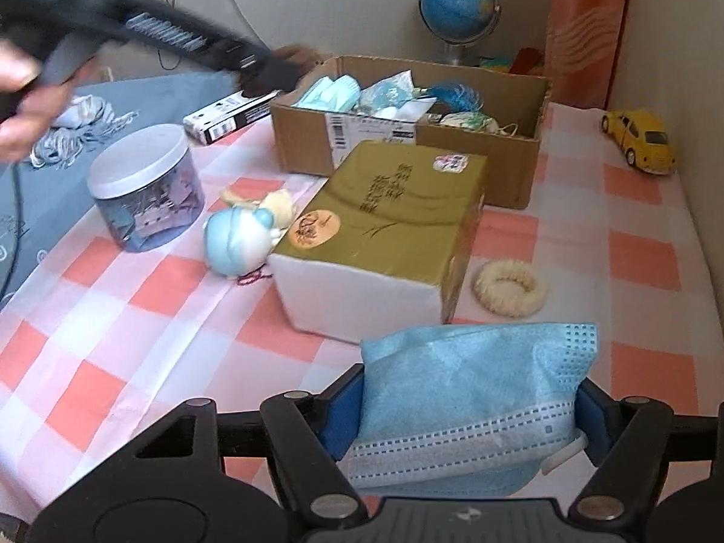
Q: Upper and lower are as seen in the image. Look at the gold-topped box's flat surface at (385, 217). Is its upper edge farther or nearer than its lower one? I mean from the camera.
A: farther
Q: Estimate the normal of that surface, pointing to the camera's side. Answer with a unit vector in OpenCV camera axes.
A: x=-0.11, y=-0.71, z=-0.70
